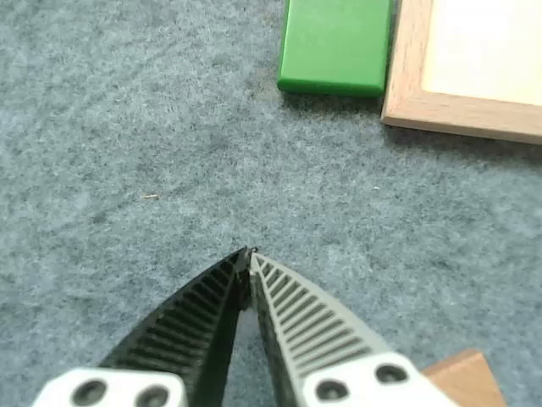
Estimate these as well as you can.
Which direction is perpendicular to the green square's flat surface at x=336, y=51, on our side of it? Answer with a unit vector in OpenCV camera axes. [-0.10, -0.07, -0.99]
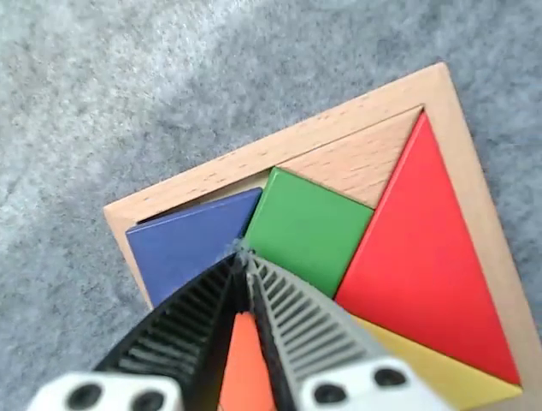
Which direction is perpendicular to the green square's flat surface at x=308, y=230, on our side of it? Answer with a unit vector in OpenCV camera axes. [-0.10, 0.16, -0.98]
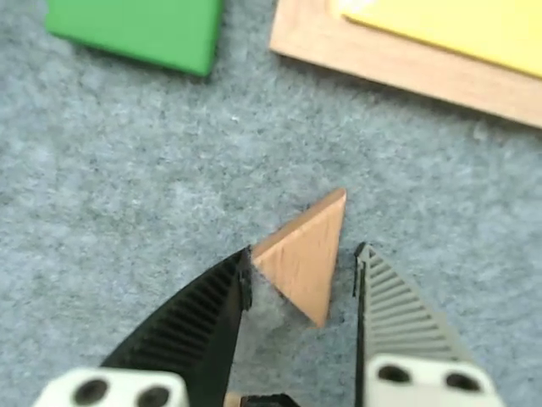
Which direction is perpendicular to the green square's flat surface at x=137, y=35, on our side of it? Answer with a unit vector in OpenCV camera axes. [-0.03, 0.50, -0.87]
